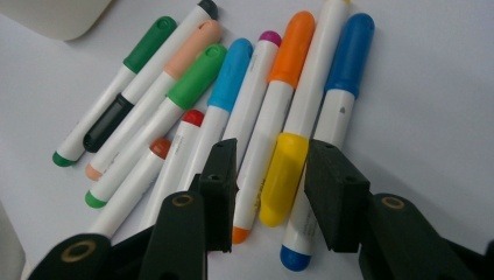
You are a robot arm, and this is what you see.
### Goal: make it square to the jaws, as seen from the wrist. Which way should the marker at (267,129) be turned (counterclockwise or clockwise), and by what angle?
Turn it counterclockwise by 19 degrees

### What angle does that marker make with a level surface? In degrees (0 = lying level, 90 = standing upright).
1 degree

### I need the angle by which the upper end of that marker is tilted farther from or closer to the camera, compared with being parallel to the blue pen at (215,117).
Farther from the camera by 1 degree

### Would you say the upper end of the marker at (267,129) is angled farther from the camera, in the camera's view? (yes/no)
Yes

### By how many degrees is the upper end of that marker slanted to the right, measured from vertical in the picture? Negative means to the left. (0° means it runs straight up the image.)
17

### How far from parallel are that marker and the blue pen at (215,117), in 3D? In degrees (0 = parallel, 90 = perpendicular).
4 degrees

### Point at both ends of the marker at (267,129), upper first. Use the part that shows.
(304,11) and (232,242)

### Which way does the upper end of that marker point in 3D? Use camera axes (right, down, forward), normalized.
(0.30, -0.95, 0.11)

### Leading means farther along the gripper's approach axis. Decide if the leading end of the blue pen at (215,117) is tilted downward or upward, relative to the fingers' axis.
Upward

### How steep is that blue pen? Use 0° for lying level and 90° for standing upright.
0 degrees

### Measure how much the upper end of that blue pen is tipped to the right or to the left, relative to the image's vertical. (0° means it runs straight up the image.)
To the right by 22 degrees

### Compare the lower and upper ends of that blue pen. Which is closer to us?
The lower end

